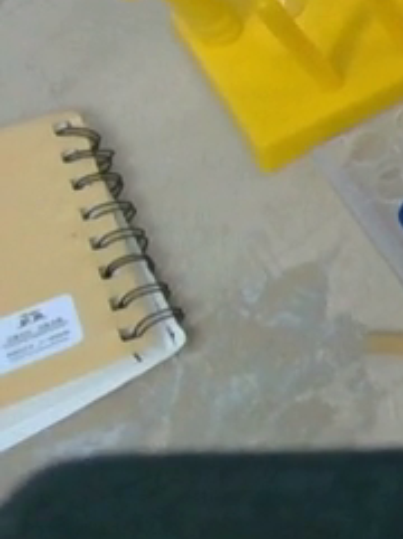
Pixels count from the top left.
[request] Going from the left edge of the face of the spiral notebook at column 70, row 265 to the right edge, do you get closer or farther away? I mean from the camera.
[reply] closer
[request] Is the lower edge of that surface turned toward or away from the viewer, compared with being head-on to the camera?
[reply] toward the viewer
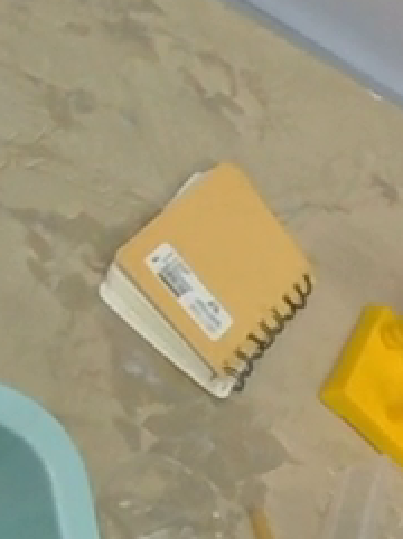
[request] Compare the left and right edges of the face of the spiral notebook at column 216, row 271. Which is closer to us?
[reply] the left edge
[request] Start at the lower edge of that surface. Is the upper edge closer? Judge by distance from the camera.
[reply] no
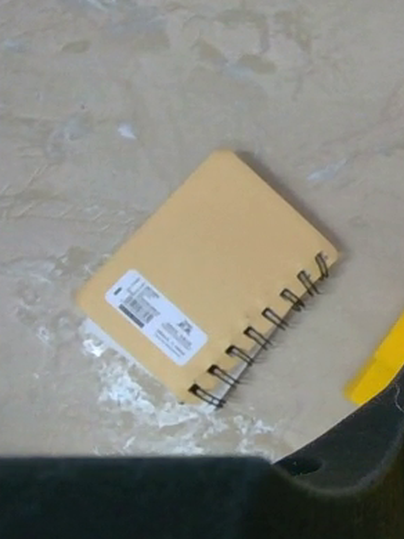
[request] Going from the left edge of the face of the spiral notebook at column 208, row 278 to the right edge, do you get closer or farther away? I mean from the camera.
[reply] closer
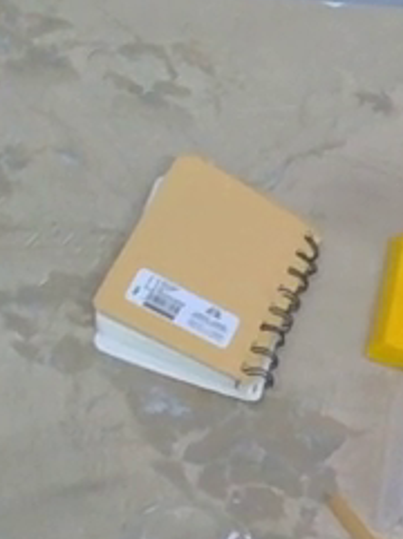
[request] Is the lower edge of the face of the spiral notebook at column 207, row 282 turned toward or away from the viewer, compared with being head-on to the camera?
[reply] toward the viewer
